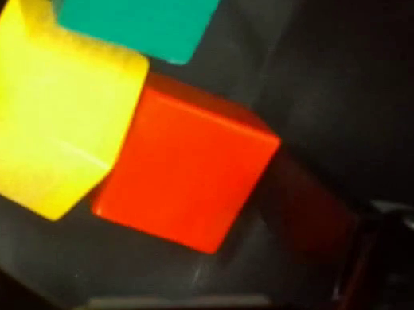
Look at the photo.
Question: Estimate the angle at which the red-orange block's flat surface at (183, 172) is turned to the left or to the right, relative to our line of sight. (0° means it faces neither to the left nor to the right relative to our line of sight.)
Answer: Right by 13 degrees.

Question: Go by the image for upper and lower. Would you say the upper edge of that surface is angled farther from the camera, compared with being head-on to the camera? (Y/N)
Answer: N

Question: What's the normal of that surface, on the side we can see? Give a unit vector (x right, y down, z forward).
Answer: [0.24, 0.37, -0.90]

